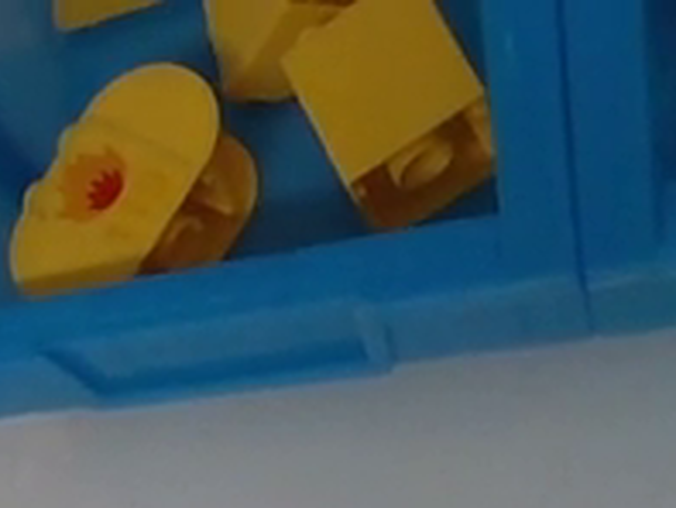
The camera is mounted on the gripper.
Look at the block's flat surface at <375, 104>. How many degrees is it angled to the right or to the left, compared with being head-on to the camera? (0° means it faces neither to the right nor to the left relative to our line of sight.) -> Left by 17 degrees
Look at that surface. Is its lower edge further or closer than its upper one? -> Closer
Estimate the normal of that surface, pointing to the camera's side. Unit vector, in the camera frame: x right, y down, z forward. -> (-0.26, -0.43, -0.87)
